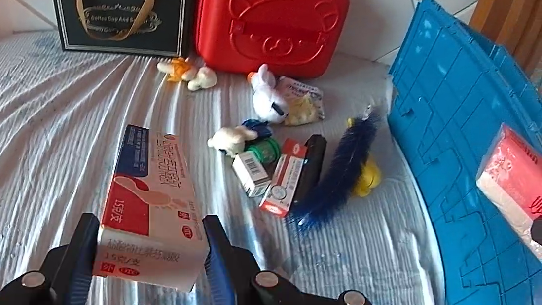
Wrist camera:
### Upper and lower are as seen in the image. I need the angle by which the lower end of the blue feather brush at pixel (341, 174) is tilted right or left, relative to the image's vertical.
Left by 29 degrees.

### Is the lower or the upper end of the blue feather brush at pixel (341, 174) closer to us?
The lower end.

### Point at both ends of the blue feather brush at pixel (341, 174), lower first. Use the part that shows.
(302, 236) and (373, 108)

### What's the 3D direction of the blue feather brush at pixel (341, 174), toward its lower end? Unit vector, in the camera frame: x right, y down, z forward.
x=-0.51, y=0.55, z=-0.67

